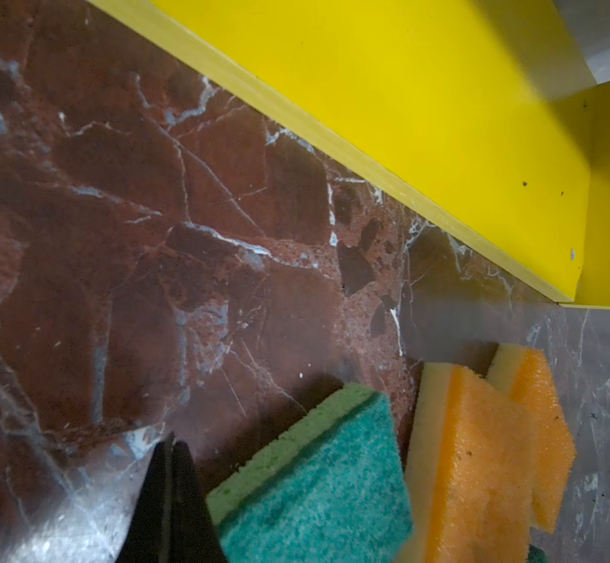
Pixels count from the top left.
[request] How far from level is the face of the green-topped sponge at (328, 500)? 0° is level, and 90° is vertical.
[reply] 1°.
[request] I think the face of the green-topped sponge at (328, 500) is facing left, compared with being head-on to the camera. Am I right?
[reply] No.
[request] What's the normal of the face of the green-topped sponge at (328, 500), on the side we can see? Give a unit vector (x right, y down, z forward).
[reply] (0.77, 0.00, -0.64)
